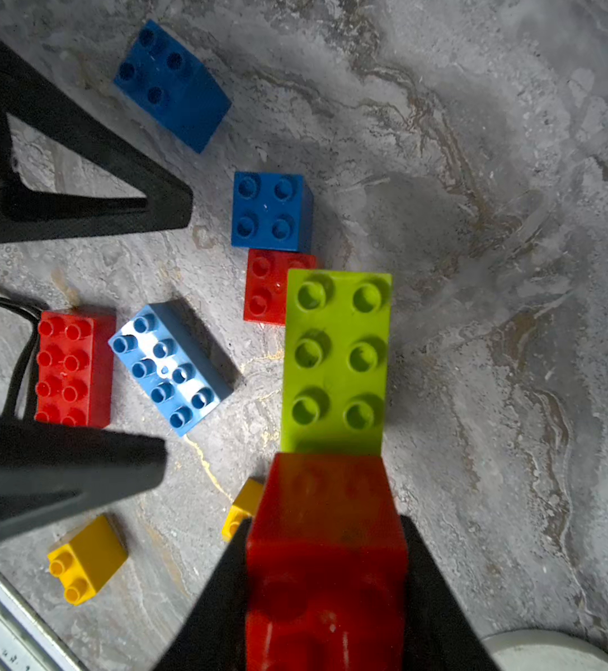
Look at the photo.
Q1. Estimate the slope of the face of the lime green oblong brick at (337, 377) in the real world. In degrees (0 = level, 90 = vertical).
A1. 6 deg

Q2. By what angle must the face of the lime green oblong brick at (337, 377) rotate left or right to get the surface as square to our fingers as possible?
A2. Turn it right by 3 deg

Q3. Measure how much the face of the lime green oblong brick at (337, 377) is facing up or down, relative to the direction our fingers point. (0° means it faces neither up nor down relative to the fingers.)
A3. Up by 26 deg

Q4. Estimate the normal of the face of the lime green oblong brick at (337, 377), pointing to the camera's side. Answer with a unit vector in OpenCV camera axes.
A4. x=-0.12, y=0.02, z=-0.99

